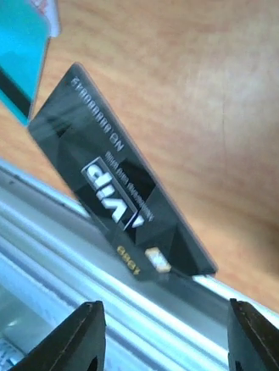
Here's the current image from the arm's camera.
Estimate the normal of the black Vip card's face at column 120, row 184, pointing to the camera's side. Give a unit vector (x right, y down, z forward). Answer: [-0.62, 0.51, -0.60]
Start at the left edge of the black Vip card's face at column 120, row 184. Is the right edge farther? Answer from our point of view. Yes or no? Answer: no
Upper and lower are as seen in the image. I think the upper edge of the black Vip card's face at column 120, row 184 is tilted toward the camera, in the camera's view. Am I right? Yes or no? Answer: yes
